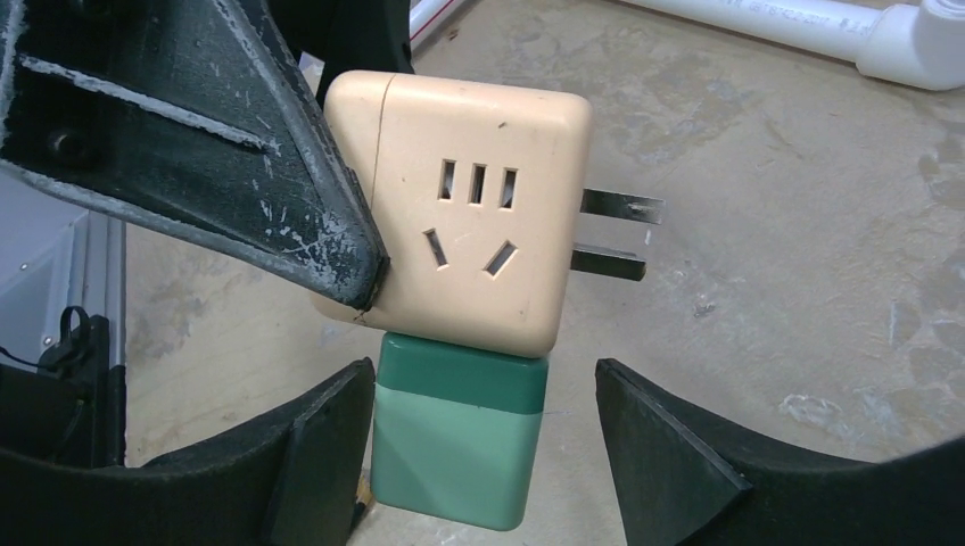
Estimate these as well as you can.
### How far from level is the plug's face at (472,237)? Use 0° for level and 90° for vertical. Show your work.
Normal (right, down, forward): x=-0.18, y=0.12, z=-0.98
Up: x=-0.40, y=-0.47, z=-0.79
Result: 38 deg

